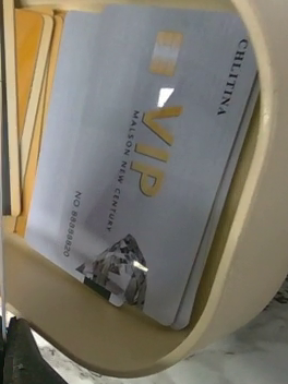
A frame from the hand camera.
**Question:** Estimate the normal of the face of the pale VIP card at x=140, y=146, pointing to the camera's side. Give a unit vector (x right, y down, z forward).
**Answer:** x=-0.60, y=0.05, z=-0.80

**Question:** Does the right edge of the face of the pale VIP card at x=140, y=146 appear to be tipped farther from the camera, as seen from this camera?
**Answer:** No.

